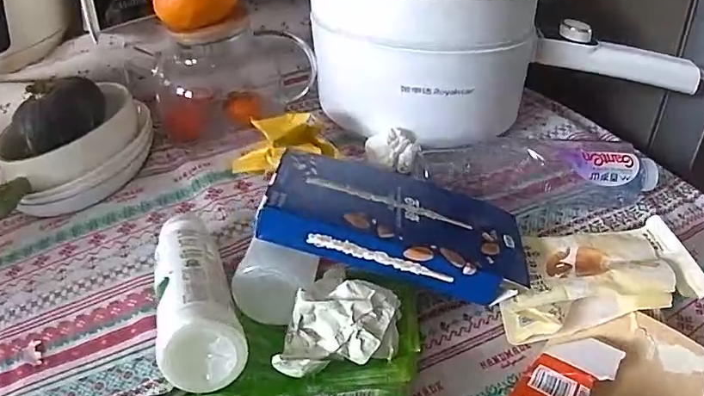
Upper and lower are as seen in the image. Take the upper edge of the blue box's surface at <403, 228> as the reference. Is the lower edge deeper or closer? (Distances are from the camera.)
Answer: closer
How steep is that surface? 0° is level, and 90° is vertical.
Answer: 20 degrees
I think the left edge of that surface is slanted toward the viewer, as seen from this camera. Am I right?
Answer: yes
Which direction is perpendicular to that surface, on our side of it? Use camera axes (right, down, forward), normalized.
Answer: (0.32, -0.81, -0.49)
